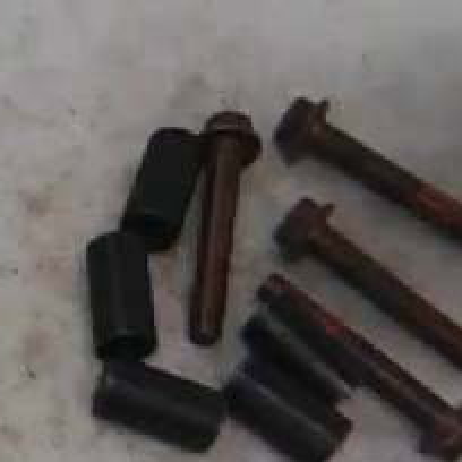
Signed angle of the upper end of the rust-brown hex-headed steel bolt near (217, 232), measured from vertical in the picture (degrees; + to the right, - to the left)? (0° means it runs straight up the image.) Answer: 7
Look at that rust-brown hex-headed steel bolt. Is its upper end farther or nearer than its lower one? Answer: Farther
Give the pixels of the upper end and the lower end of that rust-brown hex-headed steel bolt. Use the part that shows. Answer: (233, 112) and (203, 345)
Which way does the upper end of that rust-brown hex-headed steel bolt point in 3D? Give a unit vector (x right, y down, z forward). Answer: x=0.07, y=-0.83, z=0.56
